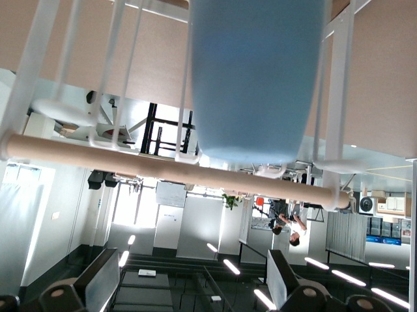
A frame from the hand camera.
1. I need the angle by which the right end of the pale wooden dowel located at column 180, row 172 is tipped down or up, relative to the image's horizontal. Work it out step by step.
Ends: right column 332, row 198; left column 7, row 143
Result: down by 10°
